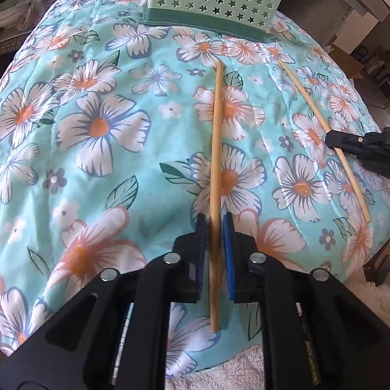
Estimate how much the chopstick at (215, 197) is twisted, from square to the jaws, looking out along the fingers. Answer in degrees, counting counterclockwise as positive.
-1

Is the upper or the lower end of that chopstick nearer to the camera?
The lower end.

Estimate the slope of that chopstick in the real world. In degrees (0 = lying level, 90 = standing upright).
0°.

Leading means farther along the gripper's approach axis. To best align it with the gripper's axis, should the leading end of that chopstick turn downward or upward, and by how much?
Turn it 46° downward.

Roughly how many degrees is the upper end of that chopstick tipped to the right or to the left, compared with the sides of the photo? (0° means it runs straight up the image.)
1° to the right.

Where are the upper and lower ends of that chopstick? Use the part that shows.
(217, 60) and (213, 332)

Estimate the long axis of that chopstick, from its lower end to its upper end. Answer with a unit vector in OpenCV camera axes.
x=0.06, y=-0.93, z=0.37

